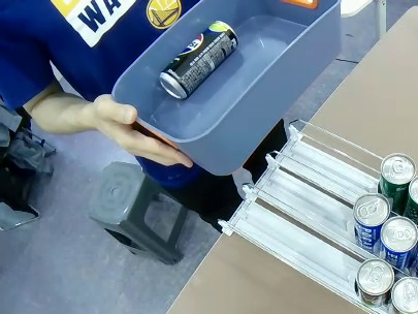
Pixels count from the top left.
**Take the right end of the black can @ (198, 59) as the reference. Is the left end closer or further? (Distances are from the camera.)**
closer

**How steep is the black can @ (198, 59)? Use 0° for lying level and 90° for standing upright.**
0°

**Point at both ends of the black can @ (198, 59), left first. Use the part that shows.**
(167, 92) and (231, 28)

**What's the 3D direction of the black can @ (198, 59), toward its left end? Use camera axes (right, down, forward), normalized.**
(-0.62, 0.76, -0.19)

